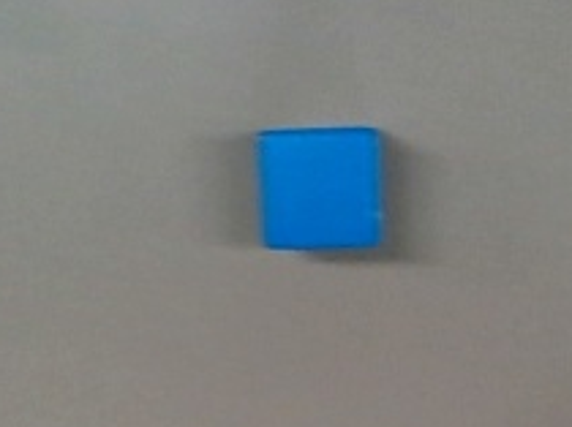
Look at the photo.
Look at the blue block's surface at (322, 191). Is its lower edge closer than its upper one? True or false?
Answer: False
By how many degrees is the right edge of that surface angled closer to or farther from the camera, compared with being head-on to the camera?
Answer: 10 degrees closer
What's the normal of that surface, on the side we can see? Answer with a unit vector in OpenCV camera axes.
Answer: [-0.20, 0.16, -0.97]
